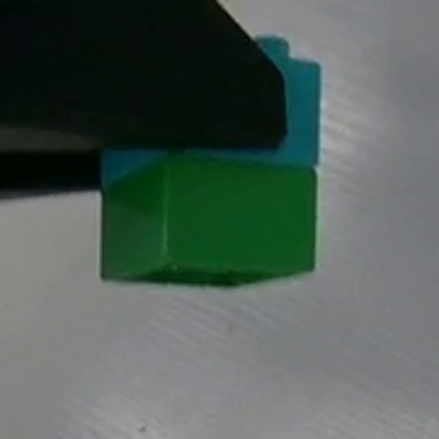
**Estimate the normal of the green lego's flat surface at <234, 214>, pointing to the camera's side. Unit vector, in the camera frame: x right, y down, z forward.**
[0.42, -0.07, -0.90]

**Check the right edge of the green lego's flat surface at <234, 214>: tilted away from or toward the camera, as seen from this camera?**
Away

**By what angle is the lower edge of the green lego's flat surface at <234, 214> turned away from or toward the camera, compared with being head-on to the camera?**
5 deg toward

